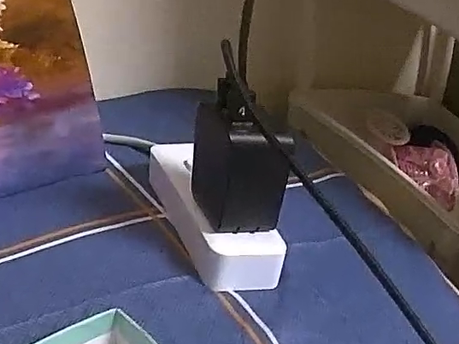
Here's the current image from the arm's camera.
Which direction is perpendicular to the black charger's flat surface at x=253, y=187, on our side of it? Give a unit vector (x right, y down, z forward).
[0.32, 0.58, -0.75]
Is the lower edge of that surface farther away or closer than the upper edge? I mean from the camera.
farther away
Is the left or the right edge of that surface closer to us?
the left edge
